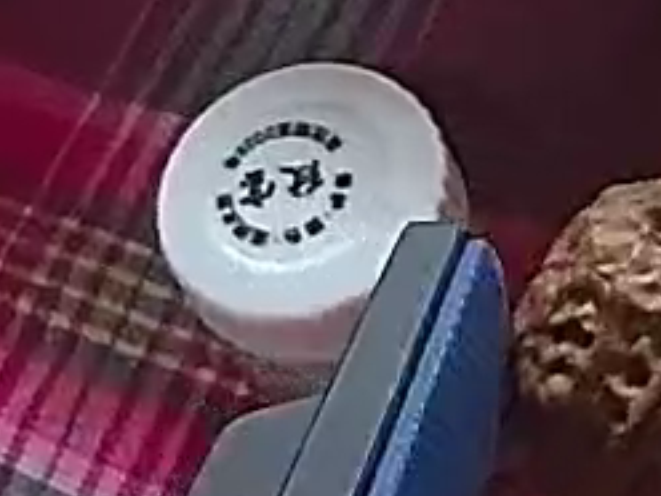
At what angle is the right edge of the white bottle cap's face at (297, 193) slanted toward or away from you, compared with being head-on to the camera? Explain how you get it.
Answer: Normal (right, down, forward): x=-0.30, y=-0.48, z=-0.82
Result: toward by 21°
